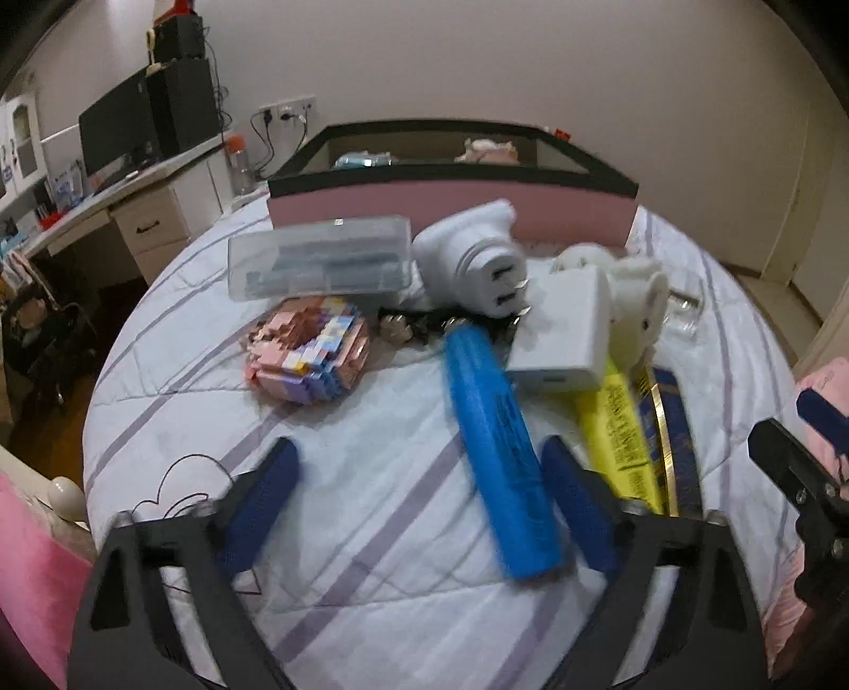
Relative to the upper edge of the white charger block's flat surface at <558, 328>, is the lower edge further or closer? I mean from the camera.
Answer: Closer.
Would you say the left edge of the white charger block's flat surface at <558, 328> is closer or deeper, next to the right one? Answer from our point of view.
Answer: Deeper.
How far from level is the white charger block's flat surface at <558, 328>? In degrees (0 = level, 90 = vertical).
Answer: 39°.
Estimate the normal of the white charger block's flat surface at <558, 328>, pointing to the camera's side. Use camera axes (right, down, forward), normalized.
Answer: (-0.62, -0.51, -0.59)
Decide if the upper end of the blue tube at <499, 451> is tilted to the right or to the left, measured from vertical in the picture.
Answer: To the left.
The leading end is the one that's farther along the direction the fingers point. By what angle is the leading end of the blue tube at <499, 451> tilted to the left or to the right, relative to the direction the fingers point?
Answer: To the left by 12°.
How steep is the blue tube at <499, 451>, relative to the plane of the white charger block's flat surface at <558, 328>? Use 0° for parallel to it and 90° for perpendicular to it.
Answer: 6°.
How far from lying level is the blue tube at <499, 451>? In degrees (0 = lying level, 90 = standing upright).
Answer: 1°.
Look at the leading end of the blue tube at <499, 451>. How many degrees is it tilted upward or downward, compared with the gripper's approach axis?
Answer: Upward by 33°.
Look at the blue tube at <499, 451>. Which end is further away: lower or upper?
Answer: The upper end.
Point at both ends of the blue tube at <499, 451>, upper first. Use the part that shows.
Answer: <455, 326> and <537, 575>
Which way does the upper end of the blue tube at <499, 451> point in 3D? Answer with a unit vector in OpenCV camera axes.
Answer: (-0.20, -0.73, 0.65)
